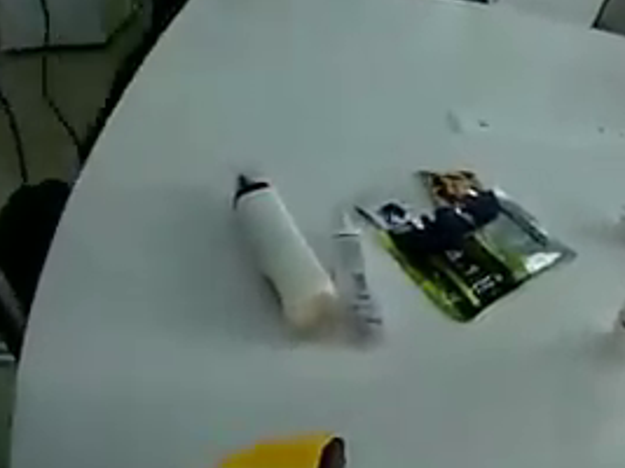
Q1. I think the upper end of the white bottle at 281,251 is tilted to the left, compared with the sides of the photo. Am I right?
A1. yes

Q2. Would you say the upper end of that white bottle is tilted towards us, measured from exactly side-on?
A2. no

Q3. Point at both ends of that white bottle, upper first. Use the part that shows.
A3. 242,175 and 324,324

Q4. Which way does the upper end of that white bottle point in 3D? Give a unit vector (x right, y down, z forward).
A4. x=-0.43, y=-0.65, z=0.62

